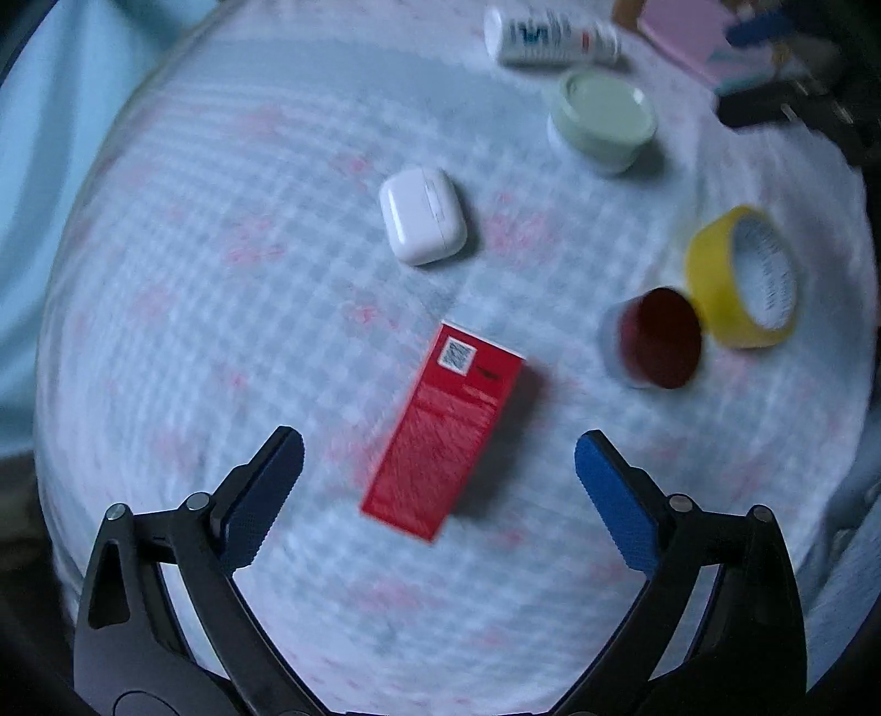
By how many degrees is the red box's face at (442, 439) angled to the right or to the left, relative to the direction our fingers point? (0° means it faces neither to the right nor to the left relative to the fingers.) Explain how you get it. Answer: Normal (right, down, forward): (-0.06, 0.00, -1.00)
Fingers: (-0.01, -0.32, 0.95)
Result: Left by 4°
